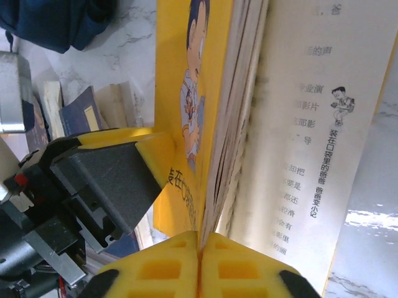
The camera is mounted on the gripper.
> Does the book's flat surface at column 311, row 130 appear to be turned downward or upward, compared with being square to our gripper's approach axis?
upward
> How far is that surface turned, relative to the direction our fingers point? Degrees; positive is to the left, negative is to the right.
40
